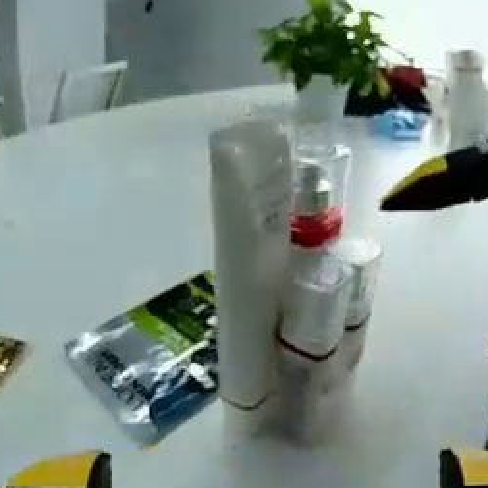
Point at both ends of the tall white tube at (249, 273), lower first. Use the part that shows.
(243, 427) and (256, 120)
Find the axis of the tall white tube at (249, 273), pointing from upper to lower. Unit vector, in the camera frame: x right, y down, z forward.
[-0.03, 0.90, 0.44]
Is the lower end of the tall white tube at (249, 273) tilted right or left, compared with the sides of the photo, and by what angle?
2° left.
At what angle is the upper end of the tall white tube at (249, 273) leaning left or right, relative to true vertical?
1° right.
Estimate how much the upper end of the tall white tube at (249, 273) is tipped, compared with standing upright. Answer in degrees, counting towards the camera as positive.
-4
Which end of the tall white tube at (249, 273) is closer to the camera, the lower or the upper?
The upper end.
